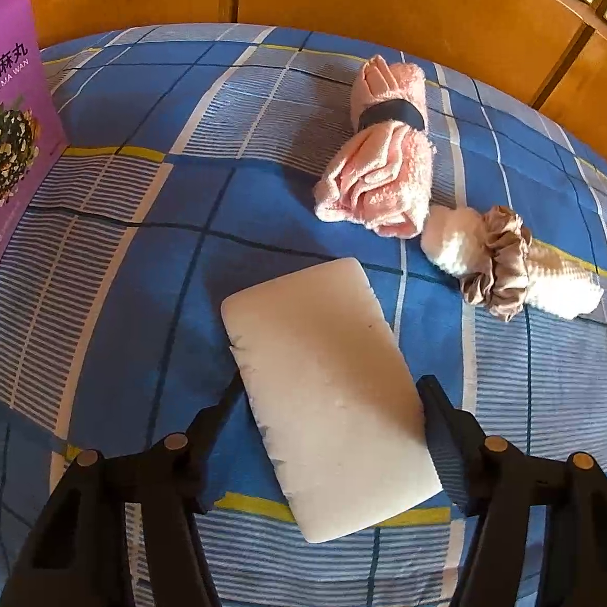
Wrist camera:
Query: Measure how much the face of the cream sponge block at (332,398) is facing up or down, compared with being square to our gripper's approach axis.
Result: 34° up
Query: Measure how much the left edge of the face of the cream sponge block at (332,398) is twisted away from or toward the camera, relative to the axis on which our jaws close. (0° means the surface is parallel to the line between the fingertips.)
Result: 4° toward
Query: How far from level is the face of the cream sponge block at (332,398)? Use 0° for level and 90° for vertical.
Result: 8°
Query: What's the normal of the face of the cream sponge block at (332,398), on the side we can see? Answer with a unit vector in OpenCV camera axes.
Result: (-0.01, -0.30, -0.95)
